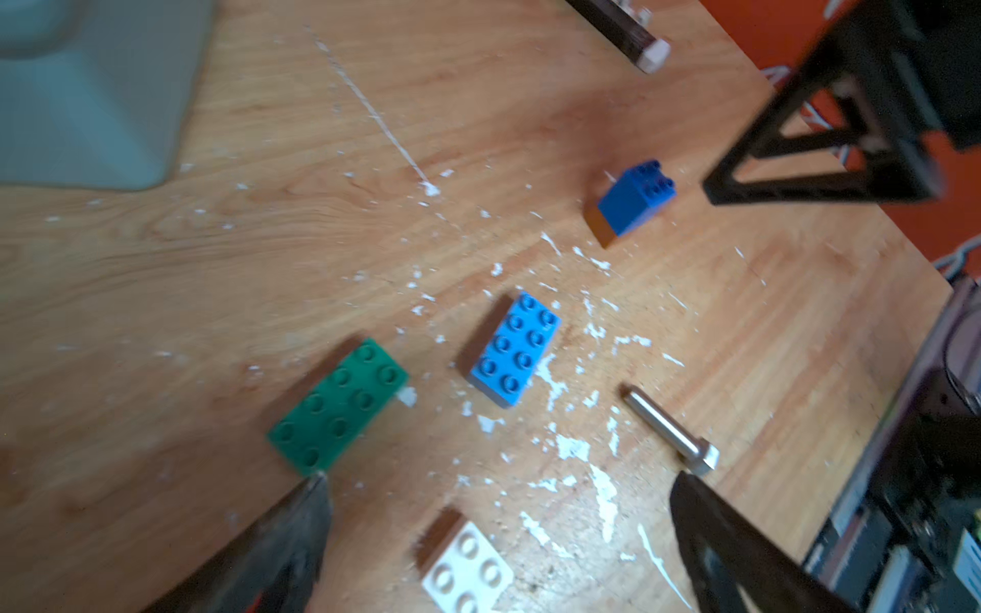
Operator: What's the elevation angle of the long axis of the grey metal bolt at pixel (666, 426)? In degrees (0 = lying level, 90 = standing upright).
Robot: 6°
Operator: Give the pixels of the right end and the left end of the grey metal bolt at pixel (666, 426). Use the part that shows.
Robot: (713, 469) and (626, 389)
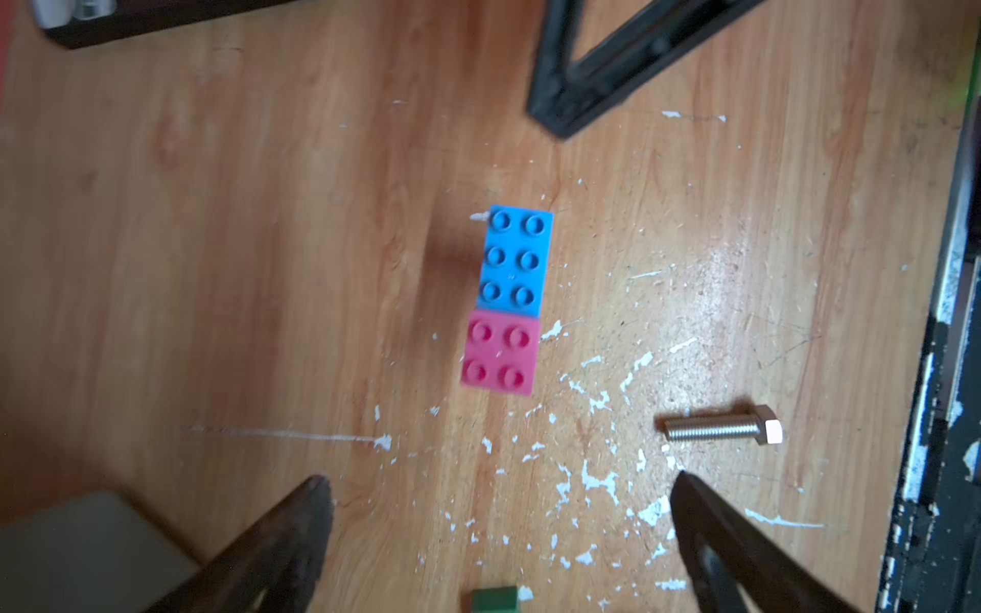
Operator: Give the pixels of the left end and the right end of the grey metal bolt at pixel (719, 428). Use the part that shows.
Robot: (664, 430) and (781, 424)
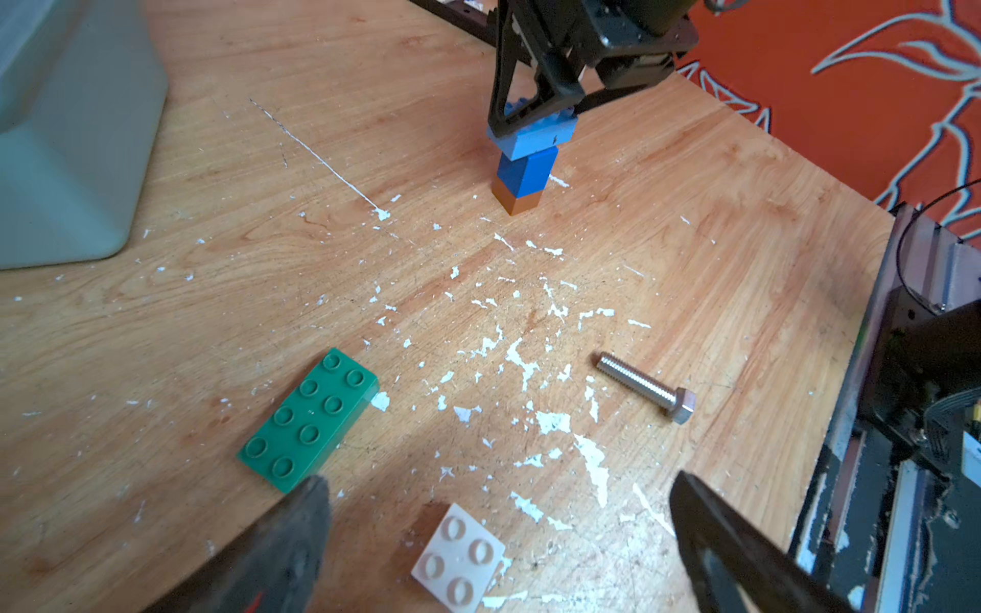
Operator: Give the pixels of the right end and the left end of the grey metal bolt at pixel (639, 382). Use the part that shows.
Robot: (692, 413) and (592, 354)
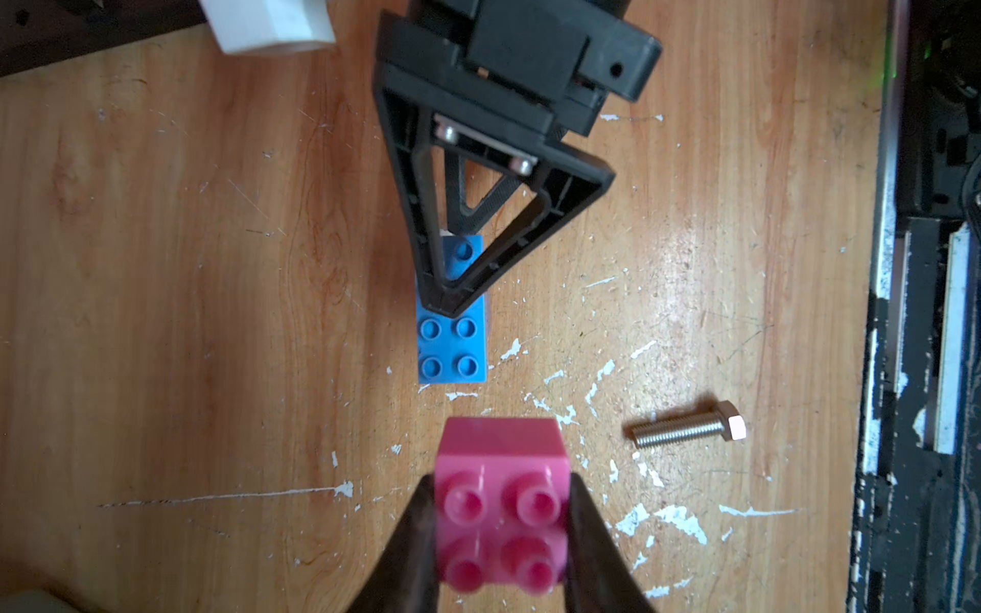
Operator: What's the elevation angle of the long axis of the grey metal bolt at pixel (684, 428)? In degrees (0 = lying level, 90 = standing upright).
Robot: 6°
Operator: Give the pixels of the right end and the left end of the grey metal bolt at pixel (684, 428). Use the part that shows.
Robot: (743, 418) and (632, 438)
